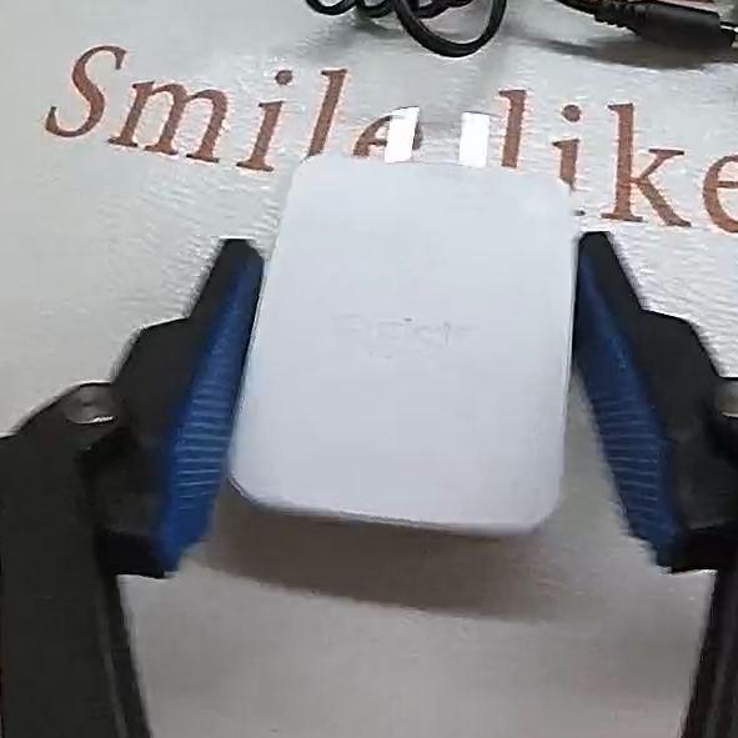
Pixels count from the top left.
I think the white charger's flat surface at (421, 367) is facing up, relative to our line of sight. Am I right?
Yes.

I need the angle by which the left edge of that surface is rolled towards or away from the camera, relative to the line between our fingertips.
2 degrees away.

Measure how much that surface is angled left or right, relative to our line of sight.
1 degree left.

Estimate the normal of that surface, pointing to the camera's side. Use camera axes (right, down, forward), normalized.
x=-0.08, y=-0.22, z=-0.97

